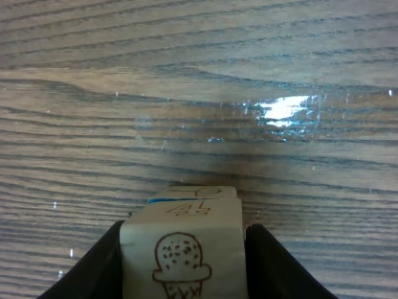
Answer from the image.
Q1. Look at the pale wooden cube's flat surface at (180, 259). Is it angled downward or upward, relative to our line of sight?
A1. down

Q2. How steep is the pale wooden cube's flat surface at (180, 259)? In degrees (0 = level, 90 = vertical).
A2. 7 degrees

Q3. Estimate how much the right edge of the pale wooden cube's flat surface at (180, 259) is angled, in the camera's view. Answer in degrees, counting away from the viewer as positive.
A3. -7

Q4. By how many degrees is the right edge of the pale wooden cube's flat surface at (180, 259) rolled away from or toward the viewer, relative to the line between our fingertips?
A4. 3 degrees toward

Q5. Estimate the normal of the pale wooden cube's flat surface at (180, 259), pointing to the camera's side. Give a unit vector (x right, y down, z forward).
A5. (-0.05, 0.11, -0.99)

